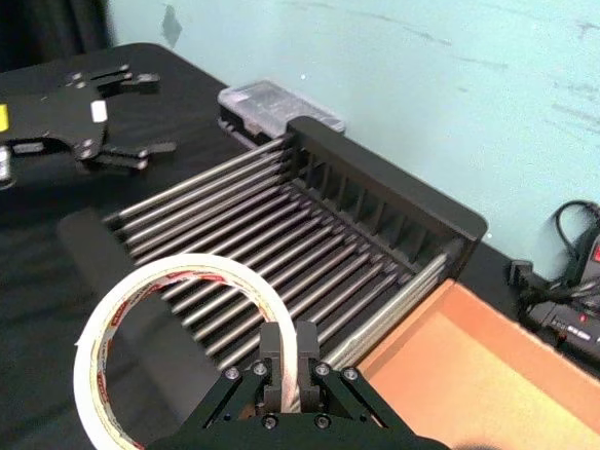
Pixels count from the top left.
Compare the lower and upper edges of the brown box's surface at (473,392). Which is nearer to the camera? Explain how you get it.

Normal (right, down, forward): x=0.09, y=-0.71, z=-0.70
Result: The lower edge

